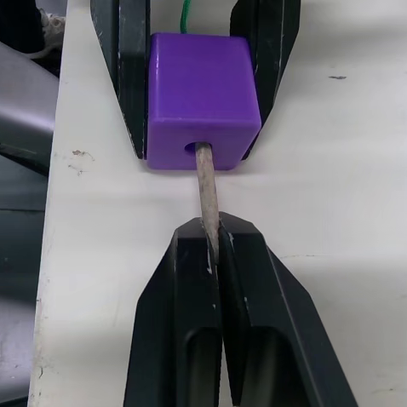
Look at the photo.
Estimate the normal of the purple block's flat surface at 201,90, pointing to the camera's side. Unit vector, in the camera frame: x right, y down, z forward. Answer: (0.20, -0.31, -0.93)
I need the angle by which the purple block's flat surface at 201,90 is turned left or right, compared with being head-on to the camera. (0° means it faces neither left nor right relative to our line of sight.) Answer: Right by 13 degrees
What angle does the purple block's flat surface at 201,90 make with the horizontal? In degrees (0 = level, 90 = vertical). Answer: 7 degrees
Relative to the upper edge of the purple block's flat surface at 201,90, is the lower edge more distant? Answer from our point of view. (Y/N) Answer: N
